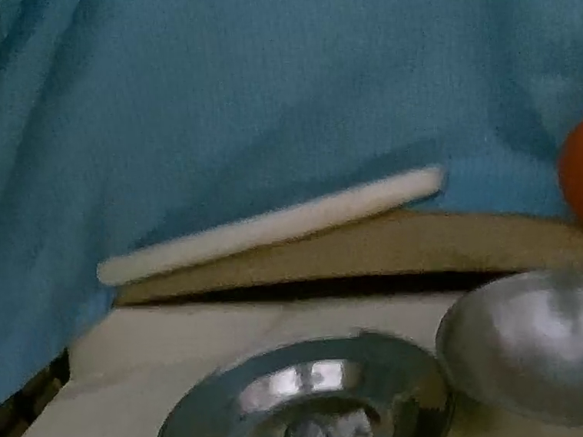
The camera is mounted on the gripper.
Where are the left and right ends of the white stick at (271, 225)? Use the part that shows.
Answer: (100, 285) and (447, 185)
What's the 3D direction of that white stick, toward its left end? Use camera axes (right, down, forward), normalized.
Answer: (-0.95, 0.27, 0.18)
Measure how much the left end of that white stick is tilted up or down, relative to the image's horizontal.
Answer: 16 degrees down
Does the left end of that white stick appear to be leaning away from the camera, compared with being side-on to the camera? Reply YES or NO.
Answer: YES
